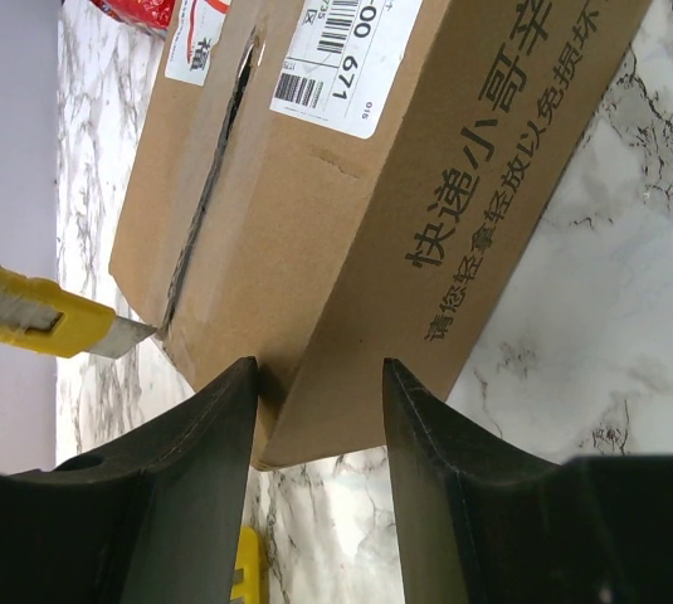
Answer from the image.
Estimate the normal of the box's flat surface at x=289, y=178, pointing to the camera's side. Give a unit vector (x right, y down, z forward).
x=-0.69, y=-0.05, z=-0.72
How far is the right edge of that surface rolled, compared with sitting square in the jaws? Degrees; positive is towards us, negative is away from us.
43
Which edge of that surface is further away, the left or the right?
left
